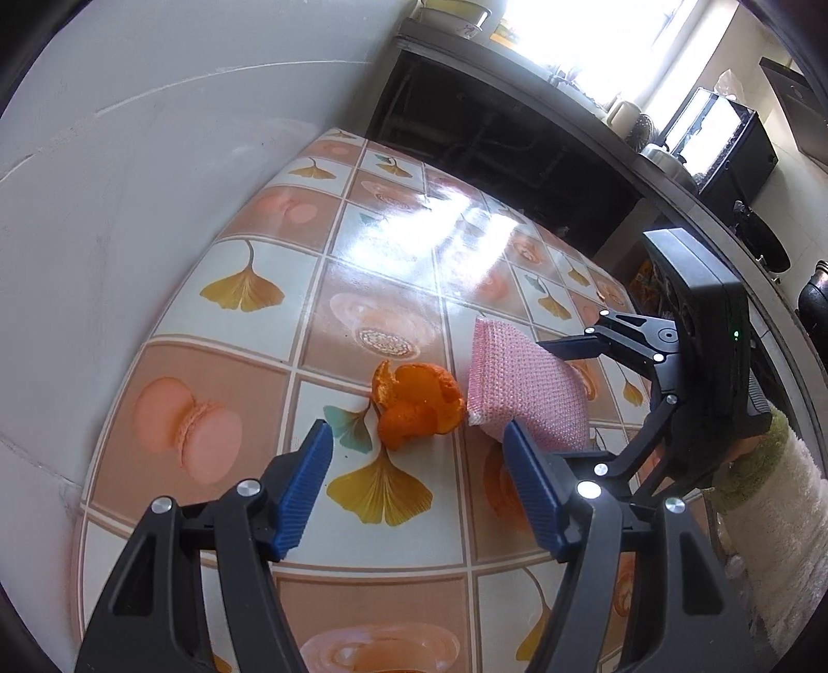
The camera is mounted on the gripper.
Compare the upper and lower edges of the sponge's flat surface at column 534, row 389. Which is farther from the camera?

upper

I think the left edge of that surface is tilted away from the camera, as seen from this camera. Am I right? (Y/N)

N

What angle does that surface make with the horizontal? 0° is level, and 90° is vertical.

0°

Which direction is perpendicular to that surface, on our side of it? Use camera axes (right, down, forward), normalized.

[0.42, -0.59, -0.69]

